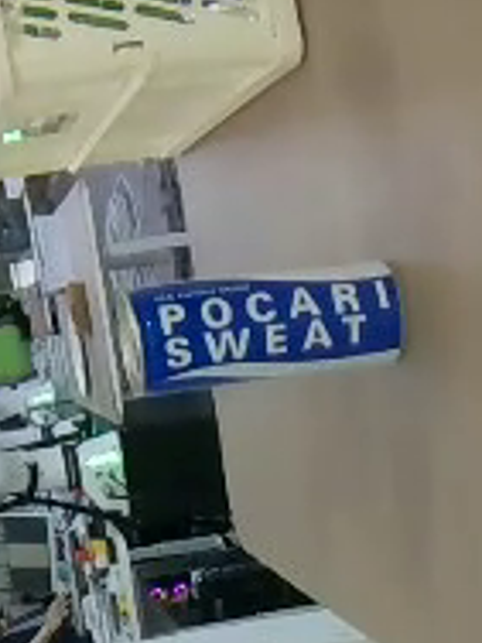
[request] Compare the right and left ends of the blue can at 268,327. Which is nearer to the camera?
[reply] left
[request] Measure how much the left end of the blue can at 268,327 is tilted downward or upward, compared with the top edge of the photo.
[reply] 8° down
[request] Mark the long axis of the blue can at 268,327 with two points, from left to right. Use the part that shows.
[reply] 136,348 and 401,310
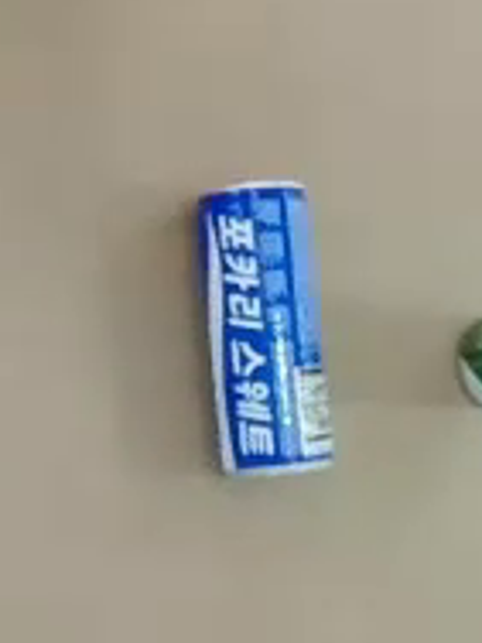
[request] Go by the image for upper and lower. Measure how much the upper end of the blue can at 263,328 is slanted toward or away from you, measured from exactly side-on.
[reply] 3° away
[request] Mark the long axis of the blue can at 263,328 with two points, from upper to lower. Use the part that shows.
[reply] 245,183 and 280,472
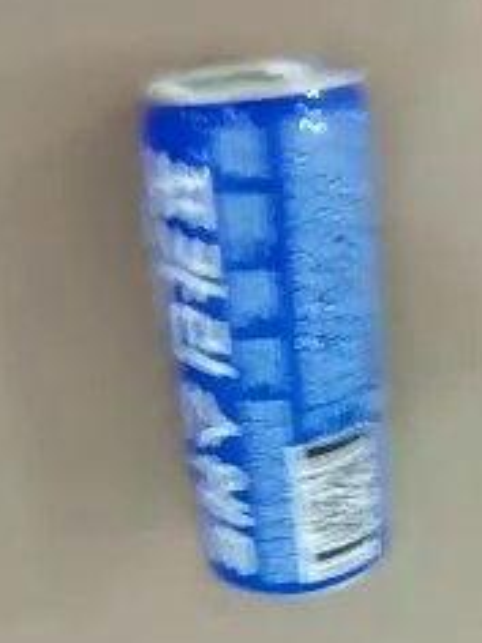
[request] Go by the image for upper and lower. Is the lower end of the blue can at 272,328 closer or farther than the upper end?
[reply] farther
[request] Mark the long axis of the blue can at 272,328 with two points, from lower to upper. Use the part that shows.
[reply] 314,591 and 228,65
